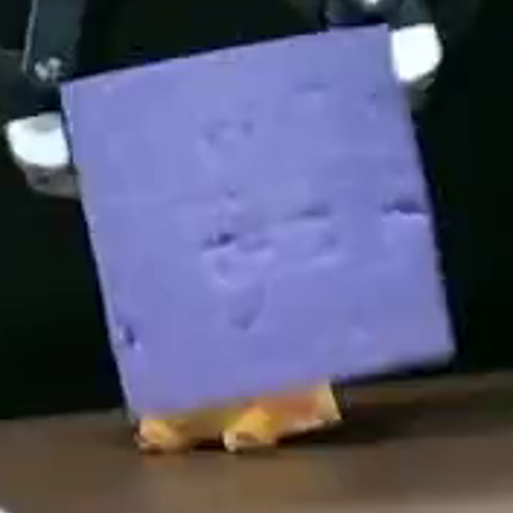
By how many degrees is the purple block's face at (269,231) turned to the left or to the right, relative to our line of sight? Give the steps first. Normal (right, down, forward): (-0.03, -0.40, -0.92)
Result: Left by 1 degree.
